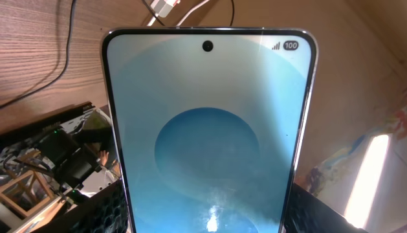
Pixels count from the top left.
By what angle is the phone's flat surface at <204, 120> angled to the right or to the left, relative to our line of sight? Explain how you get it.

Normal (right, down, forward): x=-0.01, y=0.34, z=-0.94
Result: To the left by 1 degree

